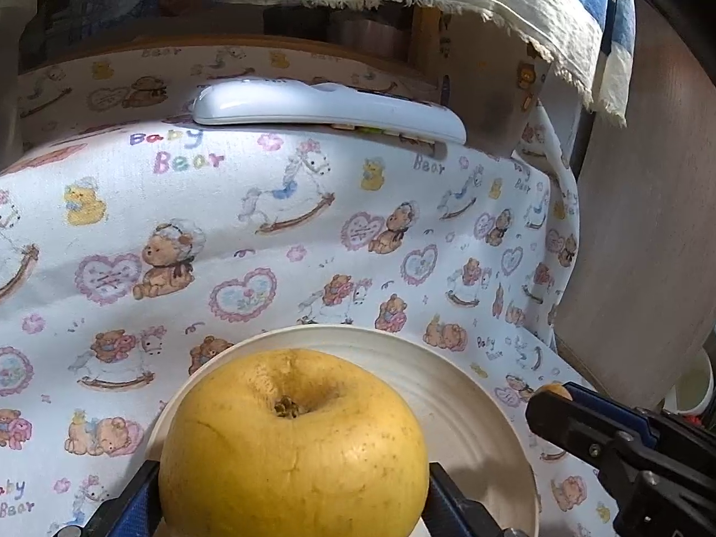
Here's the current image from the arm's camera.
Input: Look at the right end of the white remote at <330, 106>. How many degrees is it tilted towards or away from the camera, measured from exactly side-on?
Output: 27° away
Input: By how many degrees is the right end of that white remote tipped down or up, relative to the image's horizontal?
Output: 6° down
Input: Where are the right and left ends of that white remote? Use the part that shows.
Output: <467, 135> and <190, 105>
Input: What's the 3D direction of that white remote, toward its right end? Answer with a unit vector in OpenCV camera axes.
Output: x=0.89, y=-0.06, z=0.46
